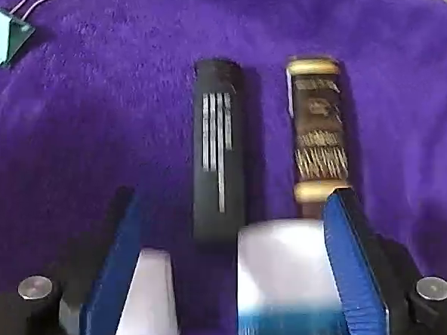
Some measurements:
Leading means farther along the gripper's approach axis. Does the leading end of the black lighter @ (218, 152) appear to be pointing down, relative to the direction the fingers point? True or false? false
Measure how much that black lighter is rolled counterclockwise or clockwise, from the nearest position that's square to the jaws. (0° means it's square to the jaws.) counterclockwise by 1 degree
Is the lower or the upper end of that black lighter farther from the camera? upper
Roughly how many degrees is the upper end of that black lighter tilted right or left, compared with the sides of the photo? 0 degrees
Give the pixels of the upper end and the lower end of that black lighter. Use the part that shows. (218, 59) and (219, 244)
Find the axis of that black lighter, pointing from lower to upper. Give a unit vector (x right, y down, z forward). x=-0.01, y=-0.95, z=0.32
